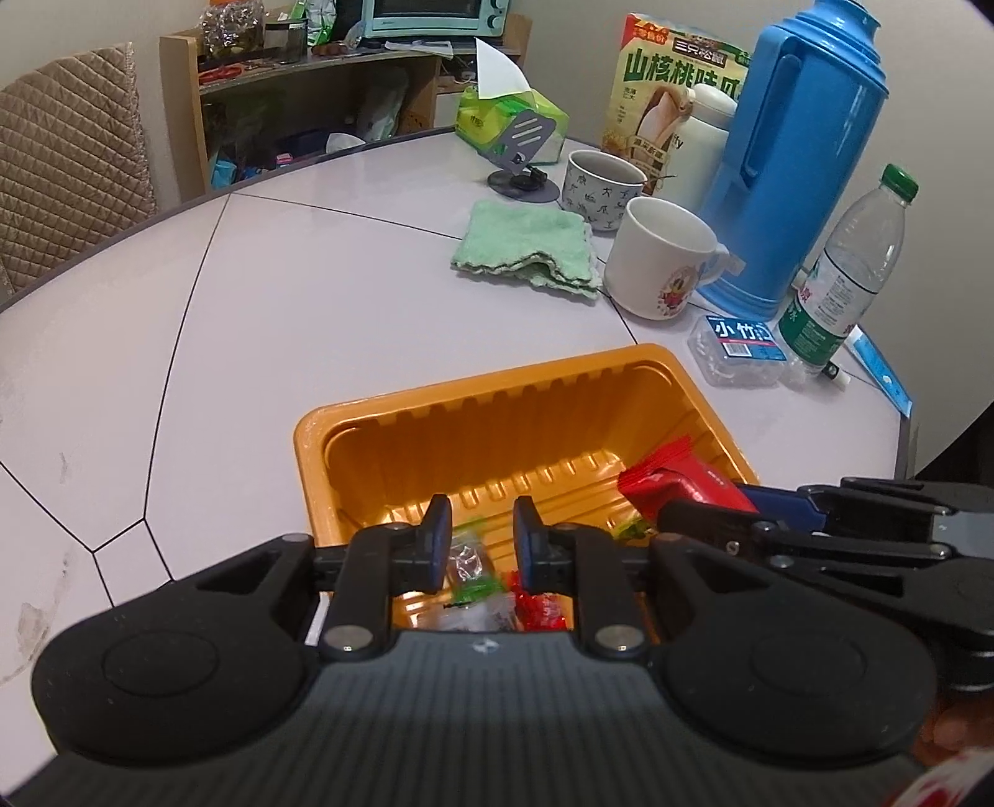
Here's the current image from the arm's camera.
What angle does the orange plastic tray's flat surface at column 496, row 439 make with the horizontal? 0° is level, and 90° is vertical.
75°
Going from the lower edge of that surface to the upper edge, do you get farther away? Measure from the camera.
no
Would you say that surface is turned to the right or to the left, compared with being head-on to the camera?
right
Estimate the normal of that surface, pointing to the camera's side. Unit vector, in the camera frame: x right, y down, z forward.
x=0.42, y=0.58, z=-0.70
